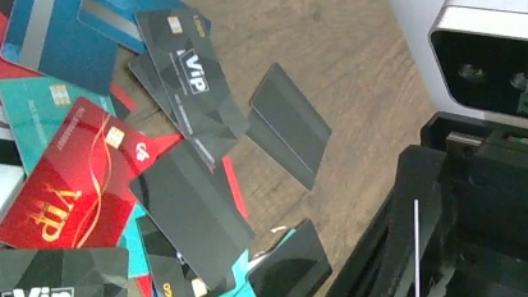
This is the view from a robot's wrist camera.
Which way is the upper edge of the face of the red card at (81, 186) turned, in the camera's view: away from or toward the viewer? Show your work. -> Normal (right, down, forward): [0.70, -0.22, -0.68]
Result: Away.
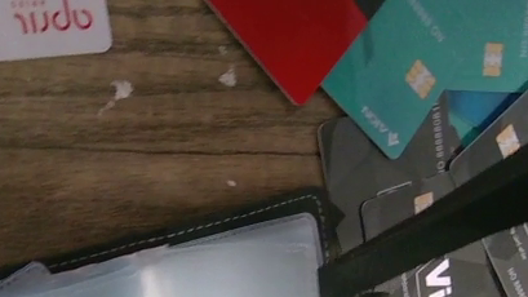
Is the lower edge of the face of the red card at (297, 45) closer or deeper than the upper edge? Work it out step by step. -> Normal (right, down, forward): [0.48, -0.09, -0.87]
Result: Closer.
